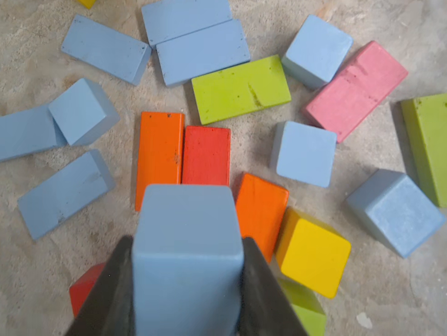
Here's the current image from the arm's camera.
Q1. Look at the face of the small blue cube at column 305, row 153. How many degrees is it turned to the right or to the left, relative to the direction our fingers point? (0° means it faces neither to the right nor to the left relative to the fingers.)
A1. 8 degrees left.

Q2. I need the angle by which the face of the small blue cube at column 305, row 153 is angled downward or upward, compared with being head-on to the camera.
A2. 5 degrees down.

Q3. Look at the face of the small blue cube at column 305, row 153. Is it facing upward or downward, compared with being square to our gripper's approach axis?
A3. Up.

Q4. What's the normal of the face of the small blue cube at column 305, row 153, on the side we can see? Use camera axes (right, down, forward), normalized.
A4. [-0.01, 0.13, -0.99]

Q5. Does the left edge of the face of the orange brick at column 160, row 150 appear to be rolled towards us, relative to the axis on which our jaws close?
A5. No.

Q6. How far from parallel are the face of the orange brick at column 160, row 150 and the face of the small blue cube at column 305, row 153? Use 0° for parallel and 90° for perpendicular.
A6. 3 degrees.

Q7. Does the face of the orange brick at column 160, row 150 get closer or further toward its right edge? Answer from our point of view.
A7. Closer.

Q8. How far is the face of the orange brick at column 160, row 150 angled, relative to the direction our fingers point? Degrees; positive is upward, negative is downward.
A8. 36

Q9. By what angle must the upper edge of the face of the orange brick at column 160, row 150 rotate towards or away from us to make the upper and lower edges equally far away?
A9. Turn it 4 degrees away from us.

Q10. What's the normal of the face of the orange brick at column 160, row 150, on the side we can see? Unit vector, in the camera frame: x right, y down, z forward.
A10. [-0.07, 0.13, -0.99]

